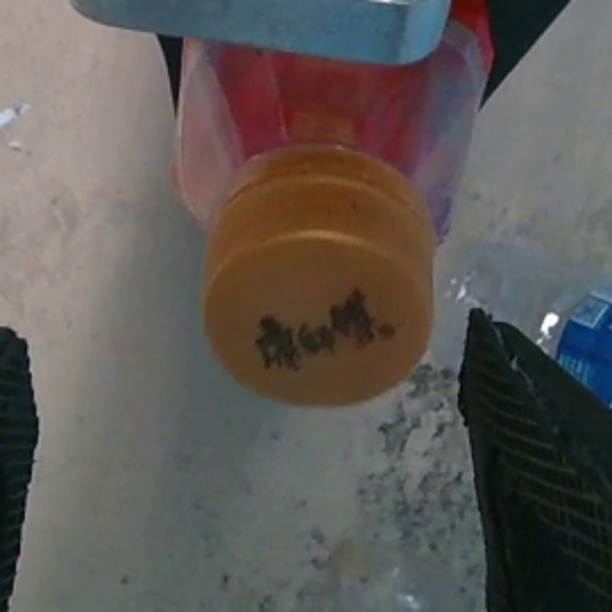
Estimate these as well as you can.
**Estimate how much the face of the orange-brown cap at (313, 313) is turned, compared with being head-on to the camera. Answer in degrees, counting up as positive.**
-38

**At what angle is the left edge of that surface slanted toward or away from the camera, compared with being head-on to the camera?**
1° toward

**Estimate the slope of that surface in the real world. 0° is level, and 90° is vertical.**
37°

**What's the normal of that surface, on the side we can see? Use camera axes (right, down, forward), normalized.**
x=0.00, y=0.60, z=-0.80

